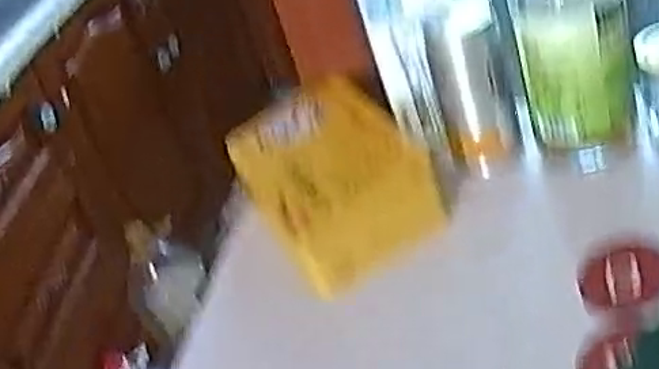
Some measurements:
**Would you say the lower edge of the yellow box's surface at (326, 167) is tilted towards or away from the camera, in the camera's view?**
Towards the camera.

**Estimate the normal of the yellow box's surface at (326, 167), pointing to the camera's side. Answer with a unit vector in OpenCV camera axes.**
(-0.35, -0.77, -0.54)

